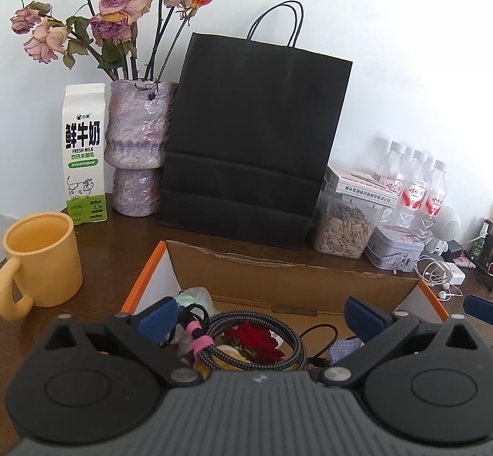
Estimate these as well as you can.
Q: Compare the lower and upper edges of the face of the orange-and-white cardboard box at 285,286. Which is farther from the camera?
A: the lower edge
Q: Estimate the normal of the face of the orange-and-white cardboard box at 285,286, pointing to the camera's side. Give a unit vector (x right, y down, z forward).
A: [-0.03, 0.46, -0.89]
